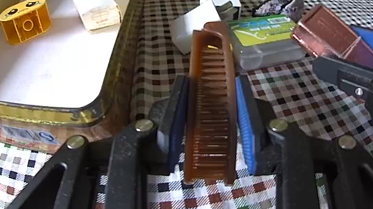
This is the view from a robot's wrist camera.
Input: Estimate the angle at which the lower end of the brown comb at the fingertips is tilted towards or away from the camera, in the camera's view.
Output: 25 degrees towards the camera
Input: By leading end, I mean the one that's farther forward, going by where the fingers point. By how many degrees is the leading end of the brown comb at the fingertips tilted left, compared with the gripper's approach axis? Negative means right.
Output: -1
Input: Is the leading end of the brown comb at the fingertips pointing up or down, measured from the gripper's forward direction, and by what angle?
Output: 33 degrees up
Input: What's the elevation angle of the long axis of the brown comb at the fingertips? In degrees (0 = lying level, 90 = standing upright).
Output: 16 degrees
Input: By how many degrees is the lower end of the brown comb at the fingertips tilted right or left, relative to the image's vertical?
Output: 0 degrees
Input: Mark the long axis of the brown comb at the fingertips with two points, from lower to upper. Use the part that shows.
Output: (211, 184) and (211, 21)
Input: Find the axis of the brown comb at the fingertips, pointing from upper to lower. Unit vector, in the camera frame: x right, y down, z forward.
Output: [-0.06, 0.93, -0.37]
